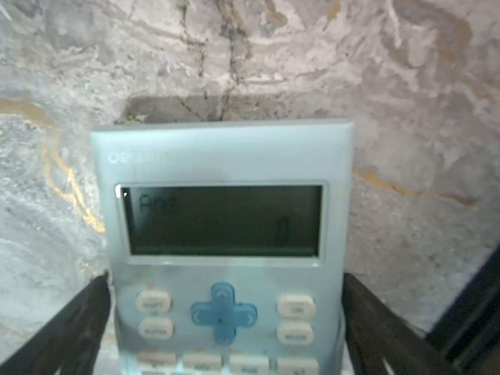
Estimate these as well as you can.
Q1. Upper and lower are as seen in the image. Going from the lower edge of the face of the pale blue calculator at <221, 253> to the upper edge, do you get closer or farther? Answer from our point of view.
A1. Closer

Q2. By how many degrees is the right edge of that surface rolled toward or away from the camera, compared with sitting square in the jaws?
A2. 4 deg toward

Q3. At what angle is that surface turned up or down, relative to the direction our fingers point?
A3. 15 deg up

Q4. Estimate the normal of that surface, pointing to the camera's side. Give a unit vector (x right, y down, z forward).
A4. [0.04, 0.36, -0.93]

